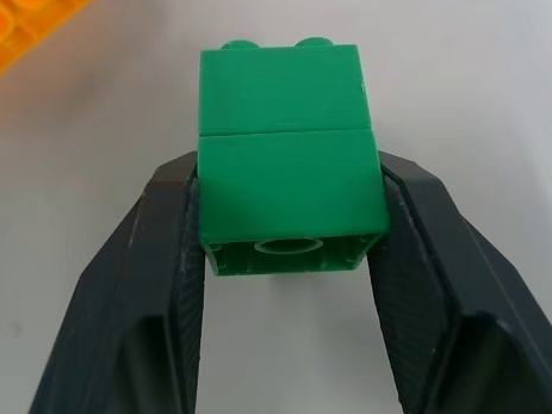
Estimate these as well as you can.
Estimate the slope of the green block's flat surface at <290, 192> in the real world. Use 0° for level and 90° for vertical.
3°
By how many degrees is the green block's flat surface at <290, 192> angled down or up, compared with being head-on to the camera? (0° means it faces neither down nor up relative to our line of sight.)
21° up
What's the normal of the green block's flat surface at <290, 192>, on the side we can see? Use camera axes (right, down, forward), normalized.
x=-0.02, y=-0.32, z=-0.95
